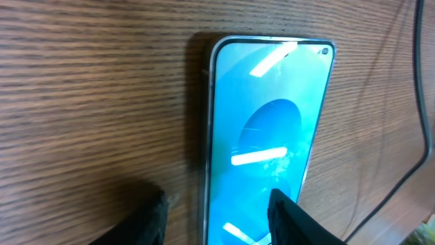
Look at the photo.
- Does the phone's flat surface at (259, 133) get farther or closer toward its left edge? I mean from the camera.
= closer
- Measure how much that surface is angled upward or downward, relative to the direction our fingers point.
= 0°
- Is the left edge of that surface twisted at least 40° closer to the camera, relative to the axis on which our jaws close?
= no
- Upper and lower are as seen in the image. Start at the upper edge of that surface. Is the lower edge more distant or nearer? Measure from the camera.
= more distant
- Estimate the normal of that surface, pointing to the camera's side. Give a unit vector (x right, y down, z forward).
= [0.48, 0.38, -0.79]
